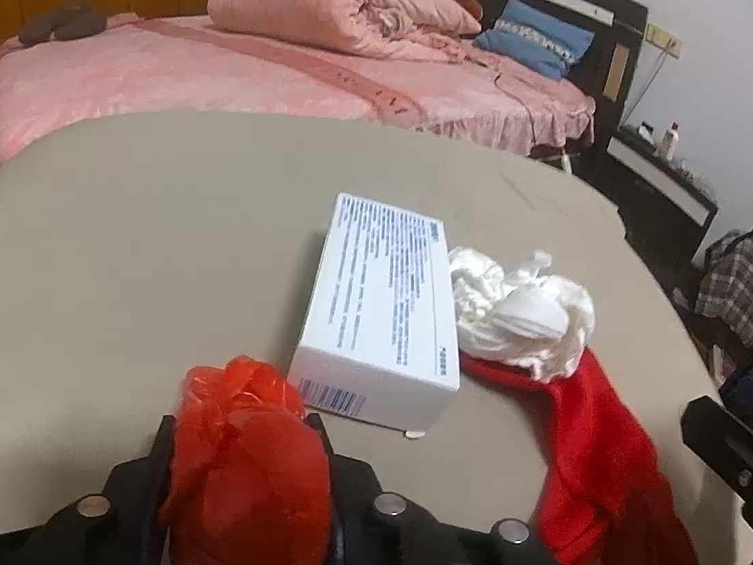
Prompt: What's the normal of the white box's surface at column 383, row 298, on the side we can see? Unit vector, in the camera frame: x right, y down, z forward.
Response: [0.28, -0.74, -0.61]

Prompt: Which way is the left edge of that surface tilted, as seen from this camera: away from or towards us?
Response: towards

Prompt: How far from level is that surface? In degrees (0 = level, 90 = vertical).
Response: 2°

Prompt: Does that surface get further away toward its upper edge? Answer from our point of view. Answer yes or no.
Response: yes

